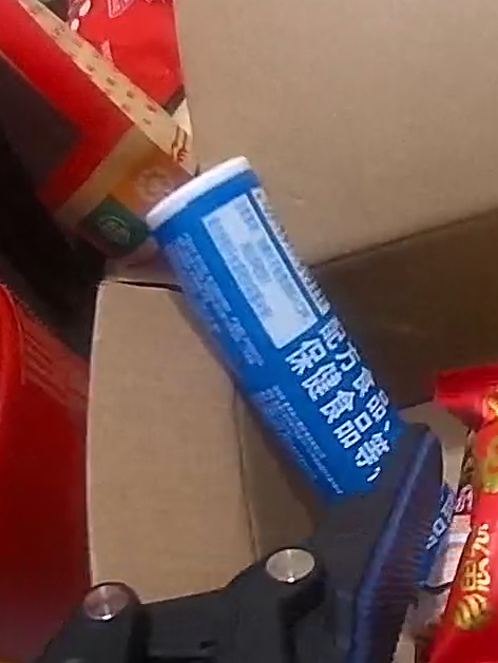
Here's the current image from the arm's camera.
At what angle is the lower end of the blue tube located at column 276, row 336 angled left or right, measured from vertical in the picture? Right by 32°.
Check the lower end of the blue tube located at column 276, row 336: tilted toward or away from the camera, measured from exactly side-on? Away.
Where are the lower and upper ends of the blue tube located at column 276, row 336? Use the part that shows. column 376, row 485 and column 188, row 181
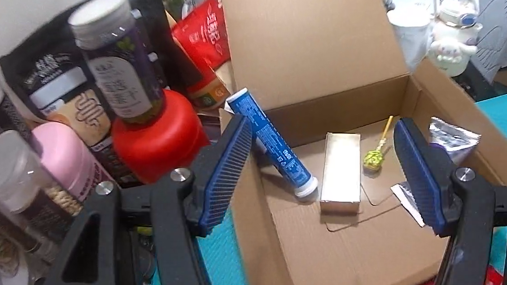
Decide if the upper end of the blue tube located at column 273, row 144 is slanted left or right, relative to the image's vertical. Left.
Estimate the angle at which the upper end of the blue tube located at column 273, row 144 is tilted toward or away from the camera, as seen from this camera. Toward by 15°.
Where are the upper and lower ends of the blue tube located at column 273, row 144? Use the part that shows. column 238, row 90 and column 310, row 195
